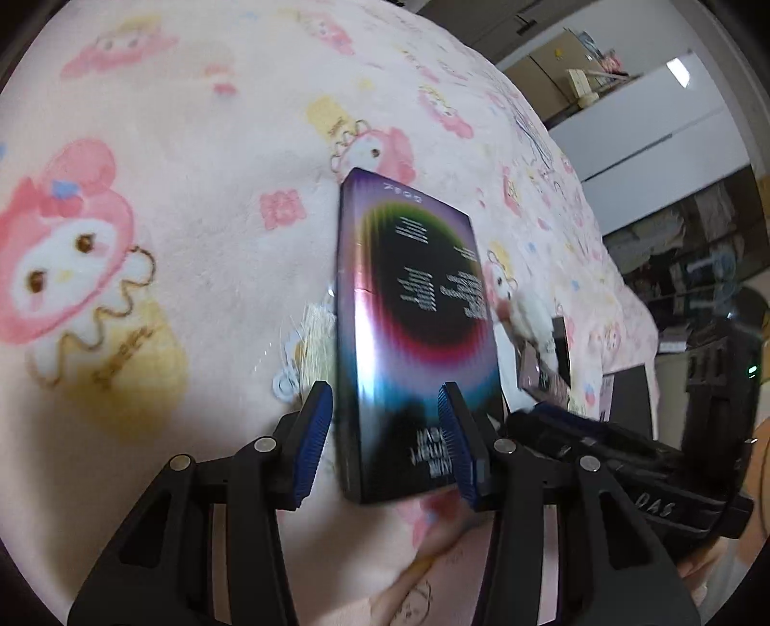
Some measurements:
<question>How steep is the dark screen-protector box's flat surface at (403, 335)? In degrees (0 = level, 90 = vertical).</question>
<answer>9°.</answer>
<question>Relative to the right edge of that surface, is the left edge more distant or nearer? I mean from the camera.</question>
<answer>Nearer.</answer>
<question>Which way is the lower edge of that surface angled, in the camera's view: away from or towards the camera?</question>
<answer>Towards.</answer>
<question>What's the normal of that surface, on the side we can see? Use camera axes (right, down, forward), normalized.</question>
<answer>(0.52, -0.29, -0.80)</answer>
